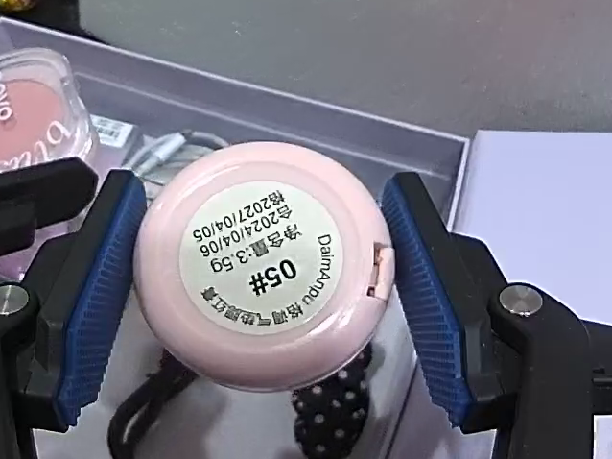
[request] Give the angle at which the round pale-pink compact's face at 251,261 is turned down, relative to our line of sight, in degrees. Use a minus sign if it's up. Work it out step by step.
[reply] Normal (right, down, forward): [-0.05, -0.31, -0.95]
Result: -15
